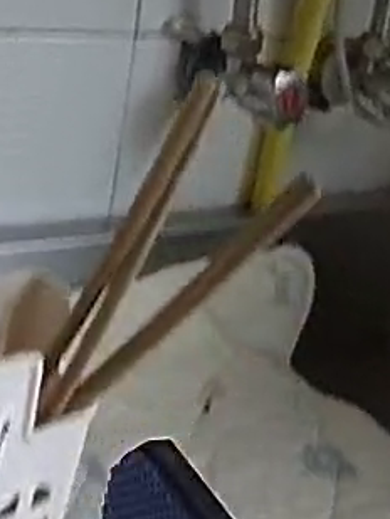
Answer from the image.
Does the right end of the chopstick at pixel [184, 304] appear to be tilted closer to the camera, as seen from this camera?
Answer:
Yes.
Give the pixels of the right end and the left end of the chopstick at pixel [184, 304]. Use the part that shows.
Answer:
[310, 181] and [52, 421]
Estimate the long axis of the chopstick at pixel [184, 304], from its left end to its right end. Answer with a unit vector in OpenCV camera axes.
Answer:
(0.73, -0.67, -0.13)
